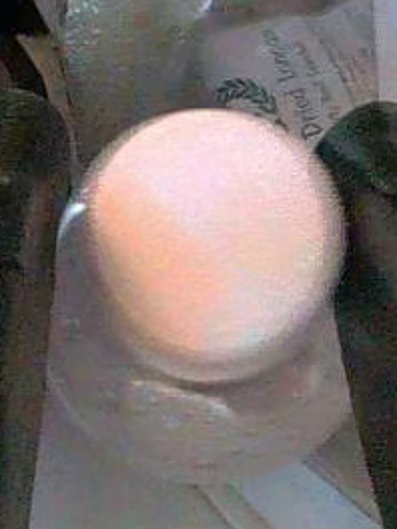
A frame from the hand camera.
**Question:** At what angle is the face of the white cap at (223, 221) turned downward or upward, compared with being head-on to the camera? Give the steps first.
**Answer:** Normal (right, down, forward): (0.00, -0.13, -0.99)
Result: 10° upward.

